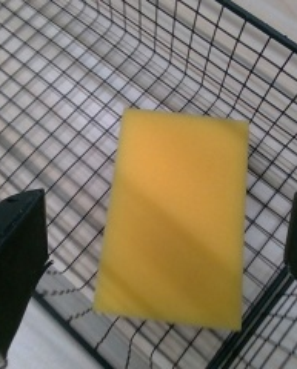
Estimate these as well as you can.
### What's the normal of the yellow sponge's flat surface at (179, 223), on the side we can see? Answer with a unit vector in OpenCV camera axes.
[0.02, -0.30, -0.95]

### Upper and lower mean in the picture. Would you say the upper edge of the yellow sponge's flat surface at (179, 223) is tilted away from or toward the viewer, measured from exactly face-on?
Away

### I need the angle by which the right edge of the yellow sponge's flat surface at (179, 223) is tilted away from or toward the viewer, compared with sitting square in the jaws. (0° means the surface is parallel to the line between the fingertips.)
2° toward

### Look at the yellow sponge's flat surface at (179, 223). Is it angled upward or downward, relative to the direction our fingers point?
Up

